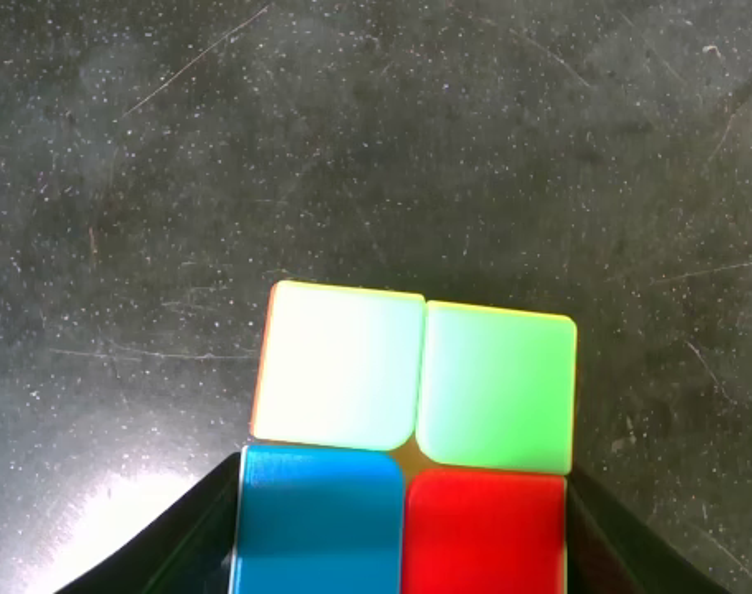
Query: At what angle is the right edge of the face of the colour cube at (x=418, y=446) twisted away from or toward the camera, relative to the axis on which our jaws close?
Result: Away from the camera by 4°.
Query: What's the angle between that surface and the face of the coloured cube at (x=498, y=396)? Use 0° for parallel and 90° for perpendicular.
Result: 2°.
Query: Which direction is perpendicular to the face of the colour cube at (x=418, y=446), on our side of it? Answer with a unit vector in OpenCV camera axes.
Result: (0.01, -0.21, -0.98)
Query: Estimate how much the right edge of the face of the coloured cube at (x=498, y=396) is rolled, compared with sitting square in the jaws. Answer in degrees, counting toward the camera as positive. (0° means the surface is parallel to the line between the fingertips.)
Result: -5
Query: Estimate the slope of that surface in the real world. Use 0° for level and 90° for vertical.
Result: 2°.
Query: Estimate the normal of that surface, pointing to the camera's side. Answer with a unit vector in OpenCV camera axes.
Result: (0.04, -0.21, -0.98)
